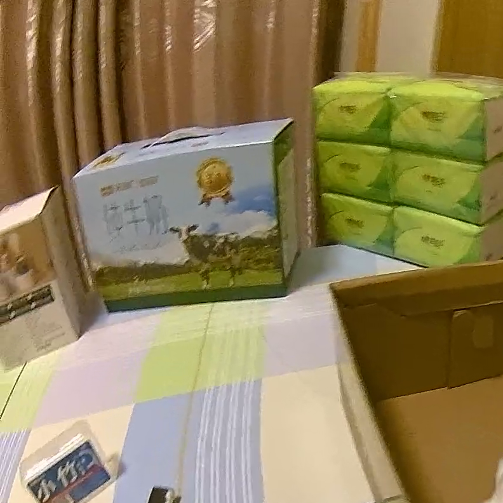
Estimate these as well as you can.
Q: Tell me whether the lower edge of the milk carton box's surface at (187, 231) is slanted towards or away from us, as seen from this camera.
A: away from us
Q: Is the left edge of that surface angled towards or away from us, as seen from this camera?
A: away from us
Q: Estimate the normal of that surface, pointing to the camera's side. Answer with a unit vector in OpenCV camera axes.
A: [-0.21, 0.41, -0.88]
